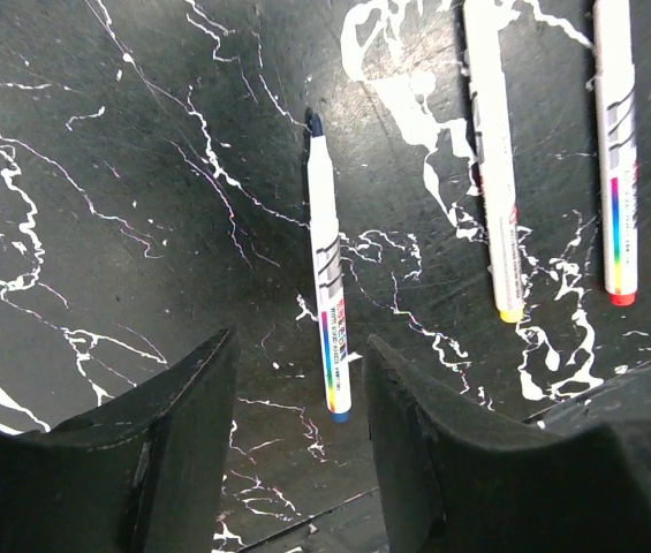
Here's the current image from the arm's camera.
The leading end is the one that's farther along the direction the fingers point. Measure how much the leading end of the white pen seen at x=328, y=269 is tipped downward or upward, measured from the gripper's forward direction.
71° upward.
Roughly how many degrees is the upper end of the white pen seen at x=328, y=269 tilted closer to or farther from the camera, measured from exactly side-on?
33° closer to the camera.
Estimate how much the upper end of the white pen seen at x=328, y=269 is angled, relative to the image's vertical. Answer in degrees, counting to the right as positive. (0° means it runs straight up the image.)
-5
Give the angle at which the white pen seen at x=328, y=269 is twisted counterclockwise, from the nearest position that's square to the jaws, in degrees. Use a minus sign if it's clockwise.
6
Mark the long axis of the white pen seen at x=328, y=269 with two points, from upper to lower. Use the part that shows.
x=314, y=114 and x=341, y=422
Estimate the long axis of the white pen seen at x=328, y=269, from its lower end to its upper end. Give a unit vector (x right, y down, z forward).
[-0.08, -0.86, -0.50]
